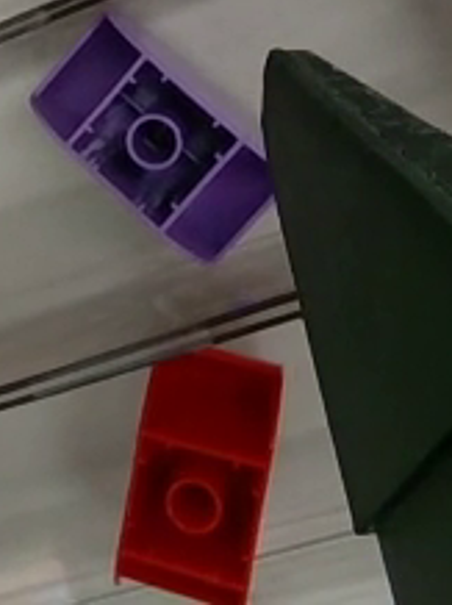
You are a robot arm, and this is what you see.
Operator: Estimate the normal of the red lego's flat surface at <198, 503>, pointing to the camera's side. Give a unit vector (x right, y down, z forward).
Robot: [-0.05, 0.22, -0.97]
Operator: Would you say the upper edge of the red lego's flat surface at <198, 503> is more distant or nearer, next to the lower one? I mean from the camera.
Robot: nearer
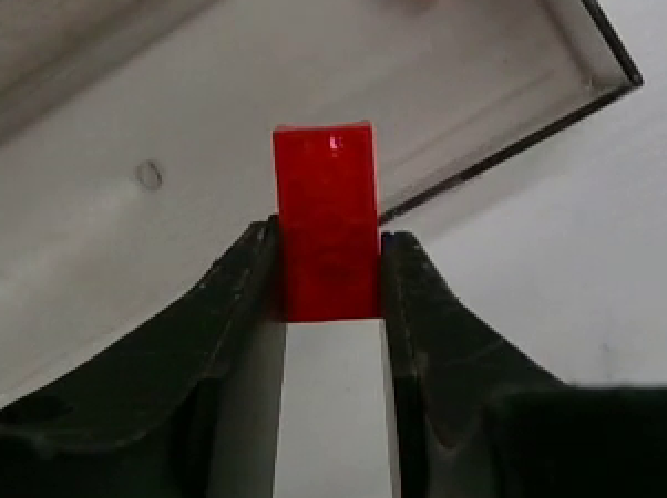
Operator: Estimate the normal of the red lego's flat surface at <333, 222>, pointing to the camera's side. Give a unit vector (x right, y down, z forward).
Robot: [-0.06, 0.27, -0.96]
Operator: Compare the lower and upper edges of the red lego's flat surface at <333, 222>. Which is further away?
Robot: lower
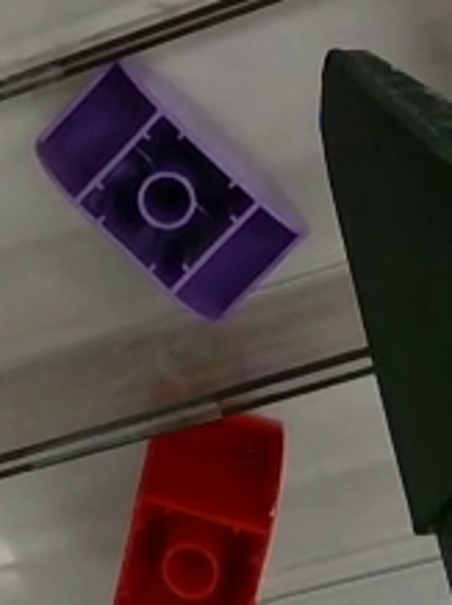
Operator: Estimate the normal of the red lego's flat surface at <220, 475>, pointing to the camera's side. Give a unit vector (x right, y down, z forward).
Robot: [0.14, -0.52, -0.85]
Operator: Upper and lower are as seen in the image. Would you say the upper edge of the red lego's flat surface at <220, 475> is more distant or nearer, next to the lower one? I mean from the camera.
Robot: more distant
